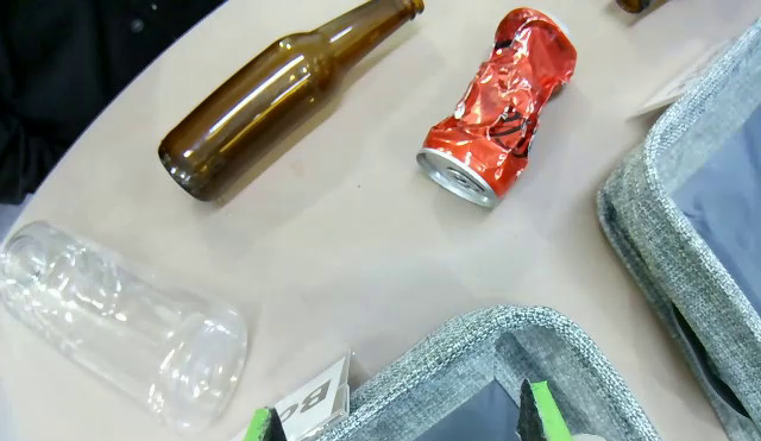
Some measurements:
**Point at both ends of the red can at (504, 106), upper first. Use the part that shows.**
(550, 17) and (457, 195)

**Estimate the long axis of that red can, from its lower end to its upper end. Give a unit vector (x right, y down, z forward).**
x=0.48, y=-0.85, z=0.22

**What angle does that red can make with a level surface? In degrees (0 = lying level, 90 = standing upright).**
4 degrees

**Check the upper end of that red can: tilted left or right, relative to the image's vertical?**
right

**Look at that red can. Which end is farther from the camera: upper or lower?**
upper

